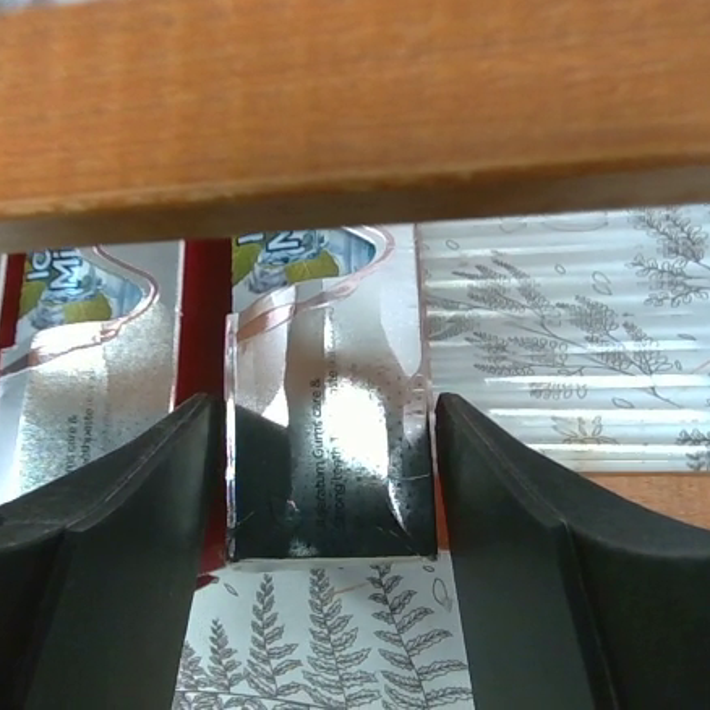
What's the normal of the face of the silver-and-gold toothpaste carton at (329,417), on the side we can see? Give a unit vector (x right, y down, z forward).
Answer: [-0.04, -0.23, -0.97]
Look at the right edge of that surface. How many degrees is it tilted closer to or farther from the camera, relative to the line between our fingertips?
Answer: 4 degrees closer to the camera
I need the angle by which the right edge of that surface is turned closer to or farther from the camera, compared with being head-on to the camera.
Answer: 5 degrees closer to the camera
